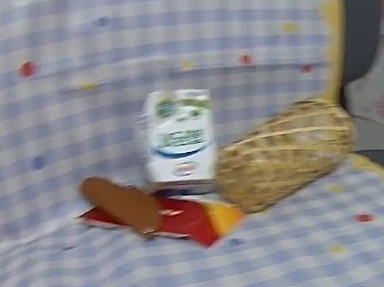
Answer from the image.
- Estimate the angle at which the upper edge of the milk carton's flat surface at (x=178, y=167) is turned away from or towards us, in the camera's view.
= 33° away from us
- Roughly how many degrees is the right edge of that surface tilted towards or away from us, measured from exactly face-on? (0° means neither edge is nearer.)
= 6° away from us
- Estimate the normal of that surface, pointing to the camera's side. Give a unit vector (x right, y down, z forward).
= [0.12, -0.58, -0.80]
